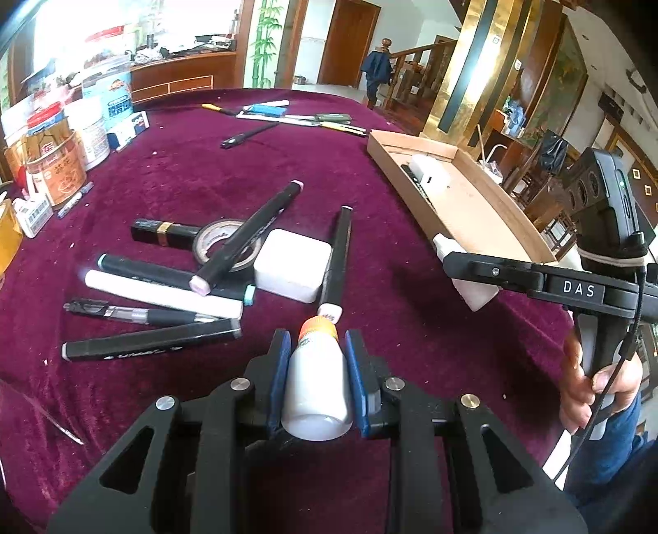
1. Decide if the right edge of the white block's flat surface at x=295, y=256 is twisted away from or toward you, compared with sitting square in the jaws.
Away.
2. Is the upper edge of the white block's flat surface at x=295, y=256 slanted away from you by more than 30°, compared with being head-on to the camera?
Yep.
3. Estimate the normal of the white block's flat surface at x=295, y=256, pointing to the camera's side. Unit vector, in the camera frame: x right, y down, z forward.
(0.22, -0.61, -0.76)
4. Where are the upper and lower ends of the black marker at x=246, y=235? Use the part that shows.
x=301, y=182 and x=193, y=291
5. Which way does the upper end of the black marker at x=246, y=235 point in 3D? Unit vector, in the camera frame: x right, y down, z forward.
(0.37, -0.65, 0.66)
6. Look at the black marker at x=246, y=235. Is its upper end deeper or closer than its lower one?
Deeper.
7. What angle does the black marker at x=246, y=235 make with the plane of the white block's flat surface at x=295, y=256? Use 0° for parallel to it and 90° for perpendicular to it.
2°.
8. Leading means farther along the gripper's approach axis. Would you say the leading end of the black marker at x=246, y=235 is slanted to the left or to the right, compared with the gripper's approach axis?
Right.
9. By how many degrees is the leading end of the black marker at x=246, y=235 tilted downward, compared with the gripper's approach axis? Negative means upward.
-31
